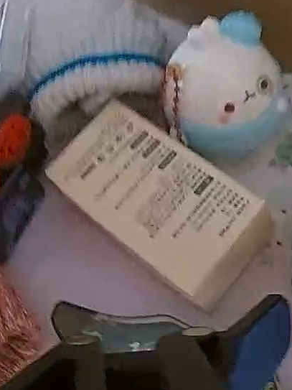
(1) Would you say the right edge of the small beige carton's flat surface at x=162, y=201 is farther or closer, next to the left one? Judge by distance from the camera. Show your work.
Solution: Normal (right, down, forward): x=-0.28, y=-0.45, z=-0.85
Result: closer
